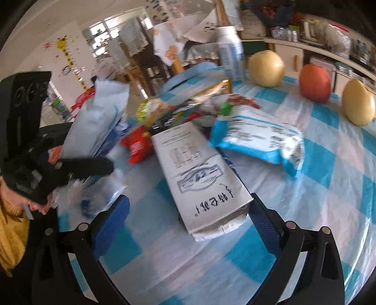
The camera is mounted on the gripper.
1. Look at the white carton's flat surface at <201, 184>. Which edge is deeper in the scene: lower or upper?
upper
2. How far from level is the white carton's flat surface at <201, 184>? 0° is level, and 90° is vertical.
4 degrees
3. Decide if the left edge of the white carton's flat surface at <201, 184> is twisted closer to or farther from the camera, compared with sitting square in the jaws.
farther
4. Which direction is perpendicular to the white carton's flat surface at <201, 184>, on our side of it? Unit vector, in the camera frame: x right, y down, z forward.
[-0.24, -0.65, -0.72]
